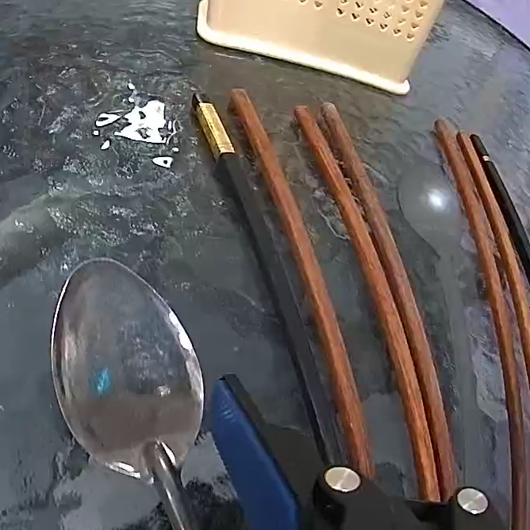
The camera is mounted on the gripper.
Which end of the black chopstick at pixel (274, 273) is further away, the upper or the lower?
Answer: upper
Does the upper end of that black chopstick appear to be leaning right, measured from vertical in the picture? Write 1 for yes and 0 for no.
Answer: 0
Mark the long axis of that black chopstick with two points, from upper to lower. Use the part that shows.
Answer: (197, 92) and (332, 461)
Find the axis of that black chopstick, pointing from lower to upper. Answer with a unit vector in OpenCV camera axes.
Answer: (-0.31, -0.82, 0.48)
